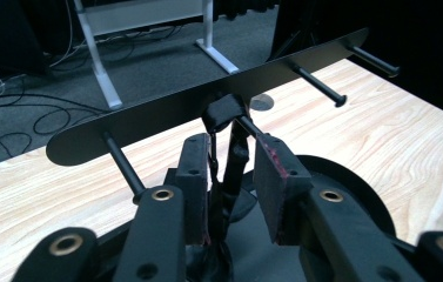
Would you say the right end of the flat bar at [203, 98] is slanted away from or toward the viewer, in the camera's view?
away from the viewer
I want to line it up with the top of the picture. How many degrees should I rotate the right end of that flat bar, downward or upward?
turn it 20° downward
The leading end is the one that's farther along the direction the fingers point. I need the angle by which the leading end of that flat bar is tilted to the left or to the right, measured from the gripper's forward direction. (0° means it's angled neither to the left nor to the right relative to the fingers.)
58° to the right
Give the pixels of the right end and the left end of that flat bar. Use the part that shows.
[368, 39] and [46, 154]
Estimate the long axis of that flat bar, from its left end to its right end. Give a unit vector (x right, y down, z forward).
x=0.80, y=-0.37, z=0.47
